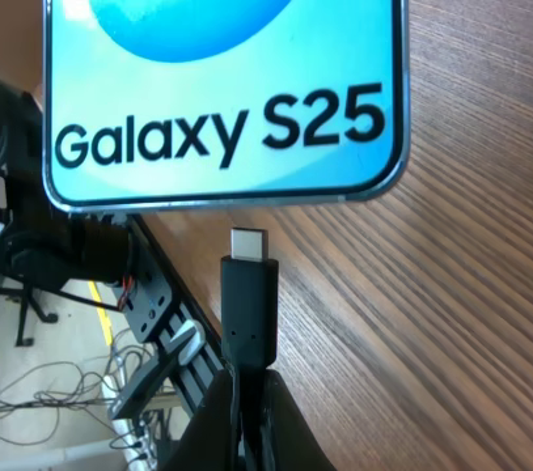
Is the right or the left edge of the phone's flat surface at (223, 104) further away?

The left edge.

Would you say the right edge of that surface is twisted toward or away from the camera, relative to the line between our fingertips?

Toward the camera.

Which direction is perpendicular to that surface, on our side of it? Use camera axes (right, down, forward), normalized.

x=-0.31, y=-0.03, z=-0.95

